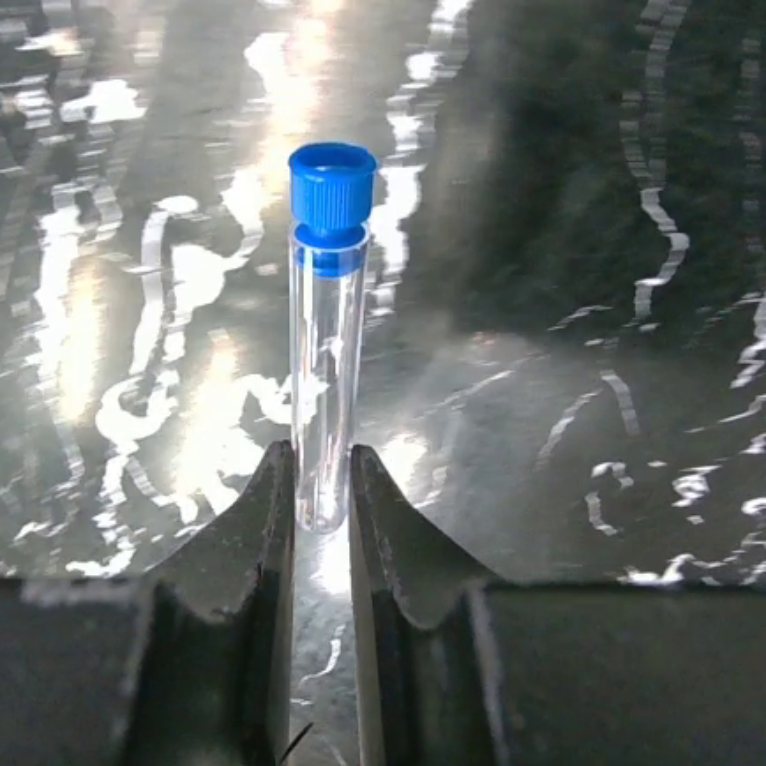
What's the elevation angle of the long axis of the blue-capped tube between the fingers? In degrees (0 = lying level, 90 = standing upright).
12 degrees
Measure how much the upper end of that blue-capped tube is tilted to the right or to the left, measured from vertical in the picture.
2 degrees right
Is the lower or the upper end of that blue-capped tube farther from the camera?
lower
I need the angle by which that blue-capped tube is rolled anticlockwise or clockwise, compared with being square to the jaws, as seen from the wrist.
2 degrees clockwise
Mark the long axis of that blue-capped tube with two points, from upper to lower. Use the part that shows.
(334,143) and (322,532)
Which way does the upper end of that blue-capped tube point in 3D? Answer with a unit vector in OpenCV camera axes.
(0.08, -0.66, -0.75)
